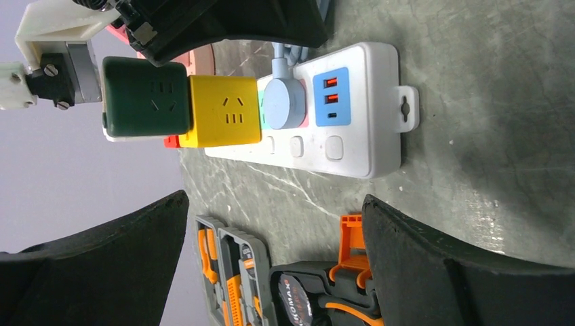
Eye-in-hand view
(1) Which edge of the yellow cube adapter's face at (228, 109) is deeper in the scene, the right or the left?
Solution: the right edge
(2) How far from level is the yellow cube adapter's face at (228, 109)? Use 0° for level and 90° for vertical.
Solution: 84 degrees
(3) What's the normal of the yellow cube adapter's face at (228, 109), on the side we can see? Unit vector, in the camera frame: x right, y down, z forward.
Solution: x=0.64, y=0.11, z=-0.76
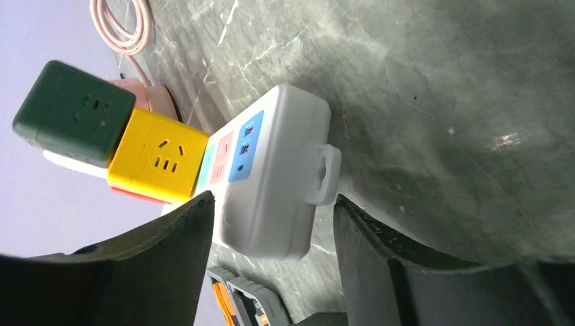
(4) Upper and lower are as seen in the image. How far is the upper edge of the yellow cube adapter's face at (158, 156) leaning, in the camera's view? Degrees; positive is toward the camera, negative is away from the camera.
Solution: -8
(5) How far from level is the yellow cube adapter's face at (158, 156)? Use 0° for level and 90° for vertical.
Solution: 89 degrees
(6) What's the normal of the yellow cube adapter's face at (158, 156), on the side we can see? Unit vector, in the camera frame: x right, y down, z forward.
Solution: x=0.48, y=-0.11, z=-0.87
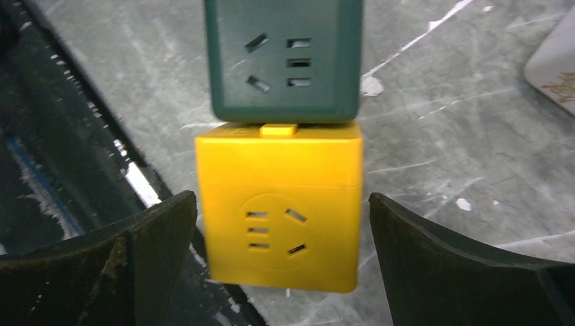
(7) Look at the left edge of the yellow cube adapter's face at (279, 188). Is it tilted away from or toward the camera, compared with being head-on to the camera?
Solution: away from the camera
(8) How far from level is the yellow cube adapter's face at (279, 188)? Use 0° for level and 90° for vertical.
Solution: 7 degrees
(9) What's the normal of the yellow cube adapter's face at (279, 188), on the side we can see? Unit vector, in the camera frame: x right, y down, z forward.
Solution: x=-0.19, y=0.24, z=-0.95
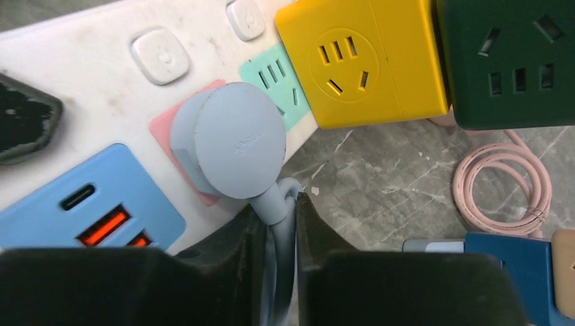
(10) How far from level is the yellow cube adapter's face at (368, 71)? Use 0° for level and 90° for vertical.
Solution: 74 degrees
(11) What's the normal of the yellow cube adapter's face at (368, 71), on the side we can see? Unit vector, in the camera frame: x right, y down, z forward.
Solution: x=-0.53, y=0.59, z=-0.61
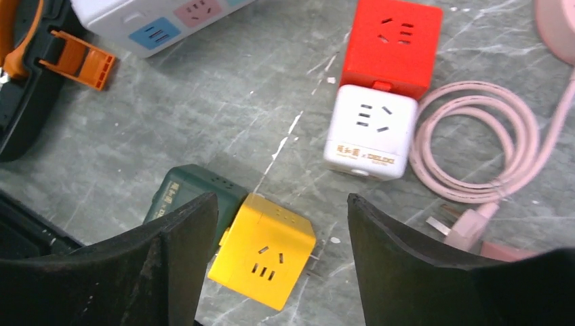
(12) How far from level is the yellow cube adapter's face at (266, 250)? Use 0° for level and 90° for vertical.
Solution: 8 degrees
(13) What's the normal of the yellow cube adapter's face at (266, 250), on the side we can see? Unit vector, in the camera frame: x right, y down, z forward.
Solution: x=0.02, y=0.00, z=-1.00
